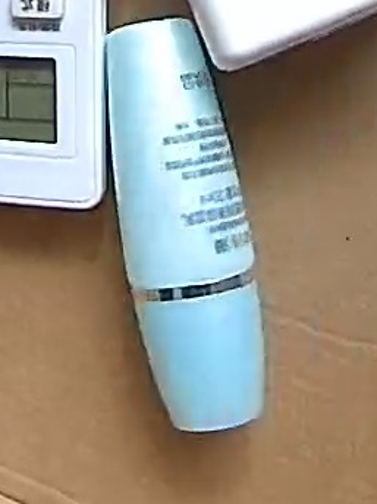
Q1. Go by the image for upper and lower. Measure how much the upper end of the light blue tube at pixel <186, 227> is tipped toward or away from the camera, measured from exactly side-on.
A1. Toward by 7°.

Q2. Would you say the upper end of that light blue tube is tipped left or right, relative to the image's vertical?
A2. Left.

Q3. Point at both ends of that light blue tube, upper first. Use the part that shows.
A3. <155, 18> and <218, 432>

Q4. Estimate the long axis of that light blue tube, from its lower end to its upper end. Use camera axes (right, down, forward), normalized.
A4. x=-0.15, y=-0.98, z=-0.14

